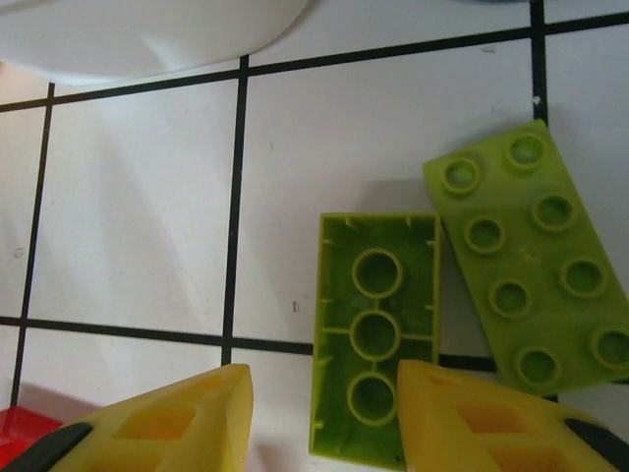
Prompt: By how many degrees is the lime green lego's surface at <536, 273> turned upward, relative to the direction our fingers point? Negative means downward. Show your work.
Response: Normal (right, down, forward): x=-0.31, y=-0.13, z=-0.94
Fingers: x=0.00, y=-0.44, z=0.90
Result: 34

